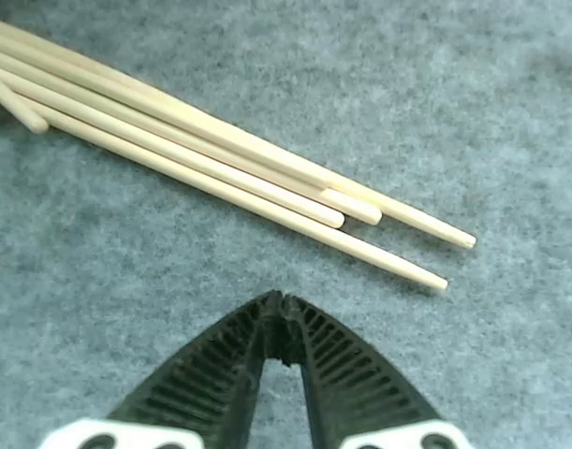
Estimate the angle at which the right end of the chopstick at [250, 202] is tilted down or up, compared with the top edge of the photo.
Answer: 23° down.
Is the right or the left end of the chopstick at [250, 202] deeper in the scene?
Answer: Left.
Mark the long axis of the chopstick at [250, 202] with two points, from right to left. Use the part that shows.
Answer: [446, 286] and [21, 103]
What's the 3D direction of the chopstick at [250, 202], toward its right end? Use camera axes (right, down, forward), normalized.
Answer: (0.91, 0.39, -0.10)
